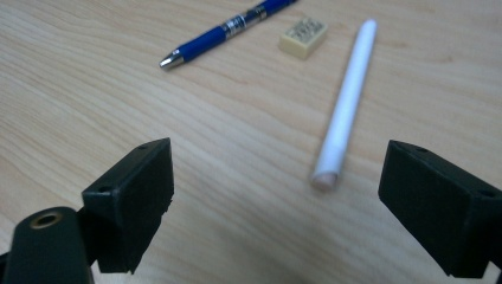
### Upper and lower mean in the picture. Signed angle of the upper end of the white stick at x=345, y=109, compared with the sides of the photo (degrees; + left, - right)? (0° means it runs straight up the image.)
-16

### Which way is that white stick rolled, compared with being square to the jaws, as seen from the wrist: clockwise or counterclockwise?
clockwise

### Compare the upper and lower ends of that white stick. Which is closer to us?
the lower end

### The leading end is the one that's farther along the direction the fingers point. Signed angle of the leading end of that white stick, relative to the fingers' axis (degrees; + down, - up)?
-41

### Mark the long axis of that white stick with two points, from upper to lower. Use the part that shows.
x=371, y=19 and x=321, y=189

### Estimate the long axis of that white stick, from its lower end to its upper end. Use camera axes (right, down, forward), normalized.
x=0.39, y=-0.78, z=0.49

